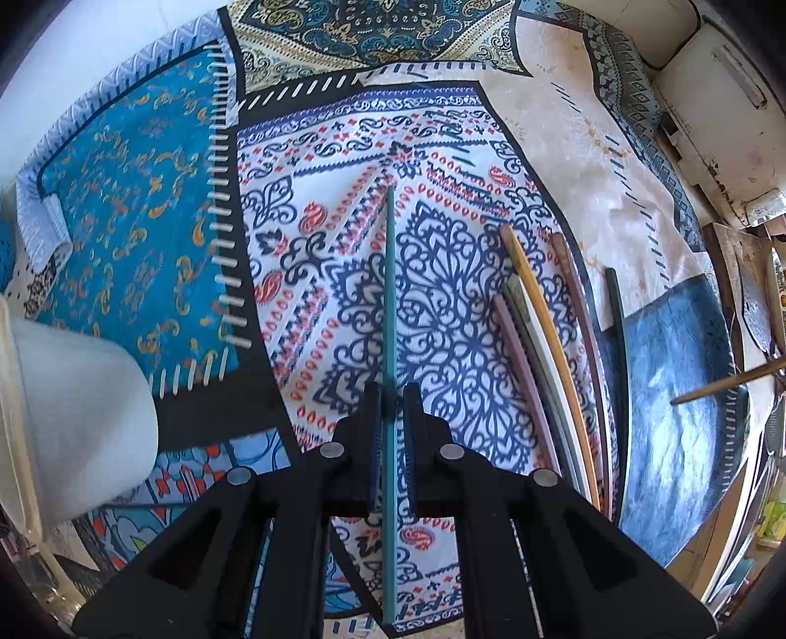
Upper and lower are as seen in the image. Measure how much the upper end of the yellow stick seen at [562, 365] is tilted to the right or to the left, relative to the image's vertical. 18° left
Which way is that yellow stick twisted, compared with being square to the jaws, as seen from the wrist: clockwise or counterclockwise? CCW
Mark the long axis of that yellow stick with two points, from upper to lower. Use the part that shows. [502, 226] and [597, 511]
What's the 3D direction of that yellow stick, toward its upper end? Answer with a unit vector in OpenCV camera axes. [-0.39, -0.92, 0.07]
